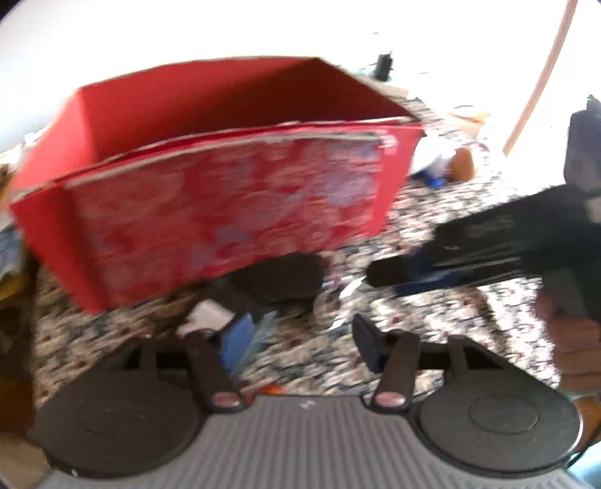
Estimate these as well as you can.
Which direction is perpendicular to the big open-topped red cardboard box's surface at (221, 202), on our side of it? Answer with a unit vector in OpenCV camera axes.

[0.41, 0.75, -0.52]

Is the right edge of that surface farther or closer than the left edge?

Farther

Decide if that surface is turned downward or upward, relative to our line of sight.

Downward

